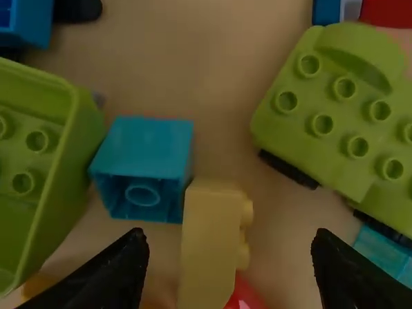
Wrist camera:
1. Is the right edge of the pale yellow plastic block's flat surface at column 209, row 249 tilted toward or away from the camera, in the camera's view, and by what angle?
4 degrees toward the camera.
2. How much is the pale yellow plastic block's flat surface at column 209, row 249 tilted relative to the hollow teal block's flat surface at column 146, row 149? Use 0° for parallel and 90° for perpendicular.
37 degrees.
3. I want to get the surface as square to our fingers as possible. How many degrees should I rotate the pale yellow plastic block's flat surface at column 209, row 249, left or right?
0 degrees.
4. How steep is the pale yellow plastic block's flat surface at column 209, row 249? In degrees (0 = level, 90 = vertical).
2 degrees.
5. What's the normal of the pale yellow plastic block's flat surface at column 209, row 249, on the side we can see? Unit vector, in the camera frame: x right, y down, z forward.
x=-0.08, y=0.07, z=-0.99
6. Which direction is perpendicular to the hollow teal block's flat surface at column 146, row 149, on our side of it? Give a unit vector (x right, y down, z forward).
x=-0.07, y=-0.55, z=-0.83
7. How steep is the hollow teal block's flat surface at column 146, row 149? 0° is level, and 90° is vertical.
35 degrees.
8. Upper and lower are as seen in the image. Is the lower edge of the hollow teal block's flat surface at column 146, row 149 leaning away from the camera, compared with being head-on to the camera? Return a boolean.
False
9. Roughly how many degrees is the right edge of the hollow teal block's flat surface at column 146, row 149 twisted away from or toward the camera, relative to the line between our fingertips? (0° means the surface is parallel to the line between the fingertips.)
0 degrees.
